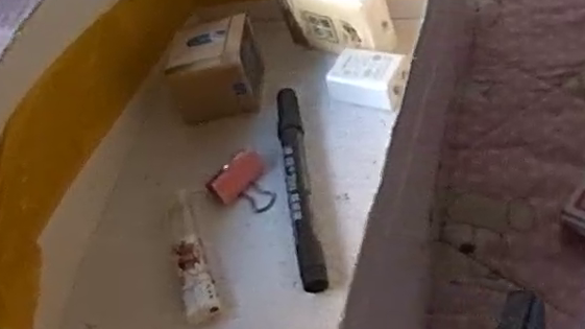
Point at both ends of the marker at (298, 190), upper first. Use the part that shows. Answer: (286, 87) and (316, 292)
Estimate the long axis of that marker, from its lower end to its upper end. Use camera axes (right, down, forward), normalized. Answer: (-0.10, -0.75, 0.66)
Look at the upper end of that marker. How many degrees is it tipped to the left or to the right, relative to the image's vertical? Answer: 8° left
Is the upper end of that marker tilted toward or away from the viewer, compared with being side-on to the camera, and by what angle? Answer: 40° away
